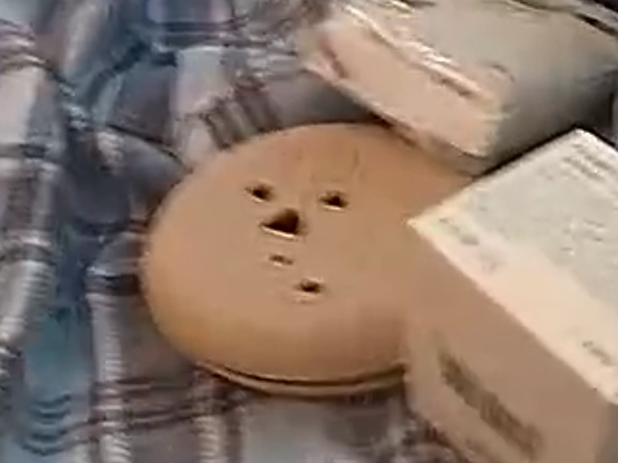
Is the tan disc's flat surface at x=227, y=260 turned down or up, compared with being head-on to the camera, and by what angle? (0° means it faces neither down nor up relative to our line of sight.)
48 degrees up
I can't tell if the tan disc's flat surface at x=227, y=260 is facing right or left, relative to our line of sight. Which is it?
left
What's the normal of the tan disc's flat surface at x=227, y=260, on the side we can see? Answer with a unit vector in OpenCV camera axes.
(-0.10, -0.75, -0.65)
